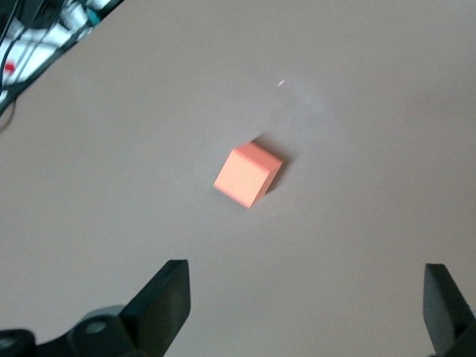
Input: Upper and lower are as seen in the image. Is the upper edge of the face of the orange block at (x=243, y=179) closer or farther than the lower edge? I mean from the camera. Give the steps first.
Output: Normal (right, down, forward): [-0.37, 0.25, -0.90]
Result: Closer.
